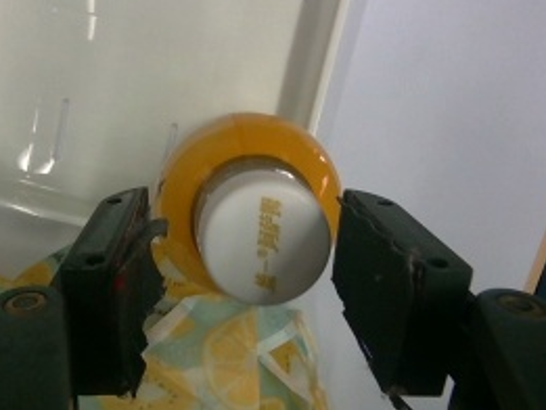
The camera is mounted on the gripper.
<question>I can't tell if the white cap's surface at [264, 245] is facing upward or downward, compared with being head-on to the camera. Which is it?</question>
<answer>down</answer>
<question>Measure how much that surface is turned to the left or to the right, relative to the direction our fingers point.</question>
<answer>0°</answer>
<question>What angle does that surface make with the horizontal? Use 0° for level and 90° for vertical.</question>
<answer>2°</answer>
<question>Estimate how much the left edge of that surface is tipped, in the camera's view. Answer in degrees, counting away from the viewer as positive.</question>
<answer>-8</answer>
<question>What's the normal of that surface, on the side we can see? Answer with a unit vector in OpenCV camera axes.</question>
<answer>[0.15, 0.20, -0.97]</answer>
